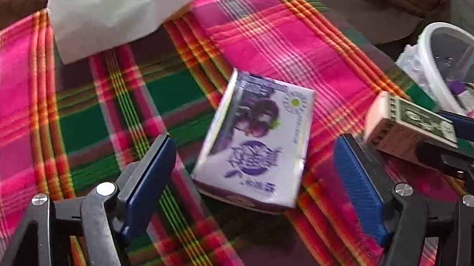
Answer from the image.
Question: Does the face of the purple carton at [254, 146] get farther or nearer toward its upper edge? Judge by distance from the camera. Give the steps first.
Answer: Normal (right, down, forward): x=0.07, y=-0.40, z=-0.91
Result: Farther.

